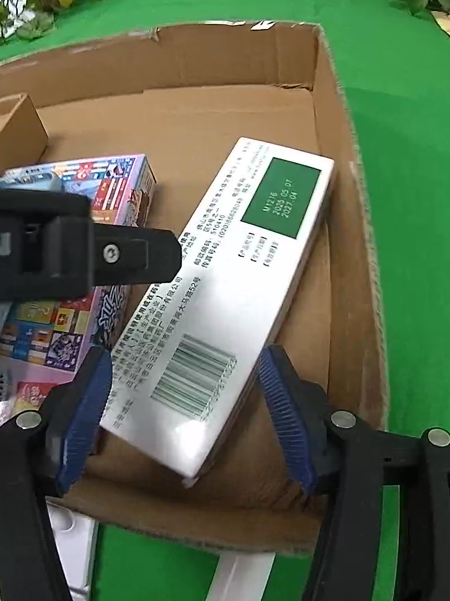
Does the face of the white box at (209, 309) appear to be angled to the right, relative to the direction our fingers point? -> No
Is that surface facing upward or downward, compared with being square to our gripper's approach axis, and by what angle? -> 44 degrees up
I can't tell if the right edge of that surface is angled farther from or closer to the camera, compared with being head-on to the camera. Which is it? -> Closer
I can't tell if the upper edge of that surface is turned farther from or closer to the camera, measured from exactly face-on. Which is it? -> Farther
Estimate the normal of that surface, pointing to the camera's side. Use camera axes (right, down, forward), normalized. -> (-0.10, -0.38, -0.92)
